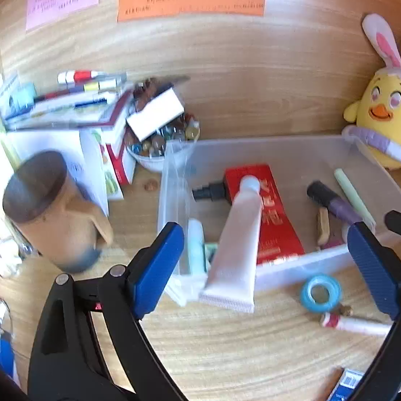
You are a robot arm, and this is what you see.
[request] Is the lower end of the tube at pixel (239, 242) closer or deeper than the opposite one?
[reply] closer
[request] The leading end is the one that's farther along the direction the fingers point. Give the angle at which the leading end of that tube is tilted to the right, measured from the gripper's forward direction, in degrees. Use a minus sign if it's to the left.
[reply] 4
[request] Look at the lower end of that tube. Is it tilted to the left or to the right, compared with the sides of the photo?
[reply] left
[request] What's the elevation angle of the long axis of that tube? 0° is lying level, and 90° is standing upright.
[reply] 13°
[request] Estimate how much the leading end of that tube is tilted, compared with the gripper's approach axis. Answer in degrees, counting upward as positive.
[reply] 13
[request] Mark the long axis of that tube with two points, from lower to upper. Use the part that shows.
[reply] (226, 308) and (253, 176)
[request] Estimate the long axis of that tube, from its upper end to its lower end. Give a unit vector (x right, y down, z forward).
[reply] (-0.30, 0.60, -0.74)
